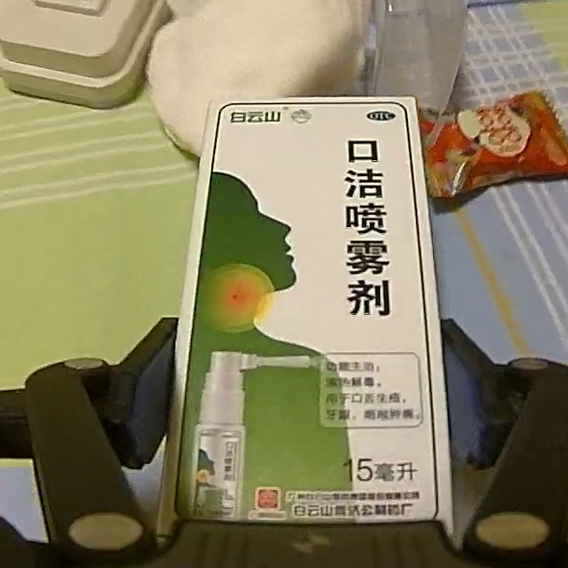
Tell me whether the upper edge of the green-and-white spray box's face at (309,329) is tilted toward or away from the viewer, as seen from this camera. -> away from the viewer
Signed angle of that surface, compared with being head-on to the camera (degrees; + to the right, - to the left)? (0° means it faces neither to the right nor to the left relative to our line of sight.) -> -3
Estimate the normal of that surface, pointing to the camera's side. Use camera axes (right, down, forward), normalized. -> (-0.07, -0.49, -0.87)
